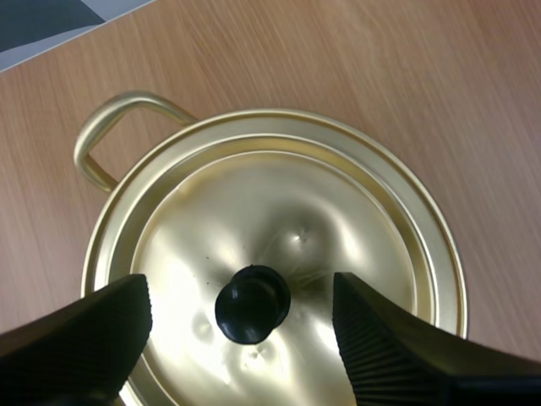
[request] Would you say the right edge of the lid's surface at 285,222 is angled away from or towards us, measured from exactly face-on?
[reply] Towards.
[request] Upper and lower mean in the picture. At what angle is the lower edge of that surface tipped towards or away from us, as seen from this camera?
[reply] Towards by 1 degree.
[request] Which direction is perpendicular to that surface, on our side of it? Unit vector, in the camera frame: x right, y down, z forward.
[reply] (-0.19, -0.08, -0.98)
